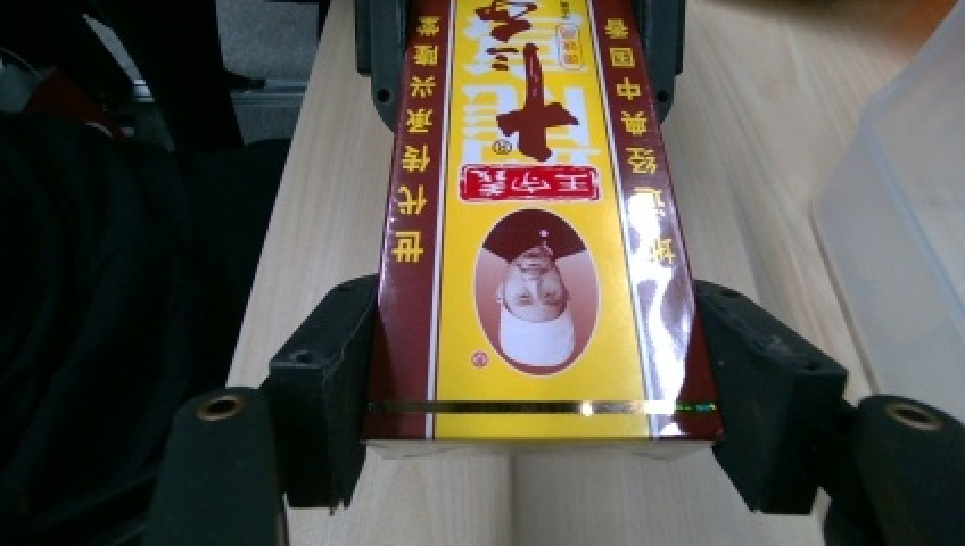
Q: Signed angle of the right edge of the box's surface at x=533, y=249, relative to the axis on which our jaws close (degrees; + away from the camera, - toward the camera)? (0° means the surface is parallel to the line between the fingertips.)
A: 0
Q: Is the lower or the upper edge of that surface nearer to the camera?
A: lower
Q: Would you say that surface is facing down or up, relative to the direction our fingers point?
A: up
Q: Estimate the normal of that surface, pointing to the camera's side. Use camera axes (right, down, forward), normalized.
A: x=0.01, y=-0.40, z=-0.92
